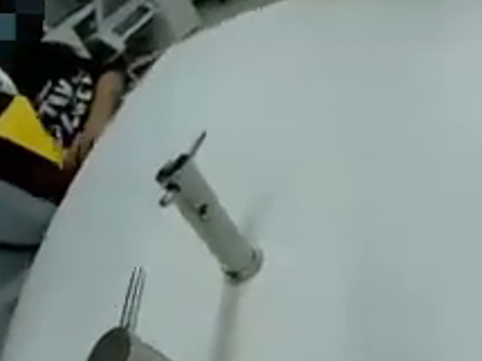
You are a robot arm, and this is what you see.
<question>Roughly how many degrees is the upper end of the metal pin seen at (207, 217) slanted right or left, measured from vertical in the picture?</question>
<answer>36 degrees left</answer>
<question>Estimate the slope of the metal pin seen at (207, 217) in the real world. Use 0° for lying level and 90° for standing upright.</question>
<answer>88 degrees</answer>
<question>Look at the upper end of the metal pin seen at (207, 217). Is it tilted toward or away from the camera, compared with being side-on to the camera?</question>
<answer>toward</answer>
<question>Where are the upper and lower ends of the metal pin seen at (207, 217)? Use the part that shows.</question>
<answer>(165, 160) and (251, 276)</answer>
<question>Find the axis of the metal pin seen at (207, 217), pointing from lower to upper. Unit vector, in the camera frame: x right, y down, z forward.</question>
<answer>x=-0.43, y=-0.70, z=-0.57</answer>
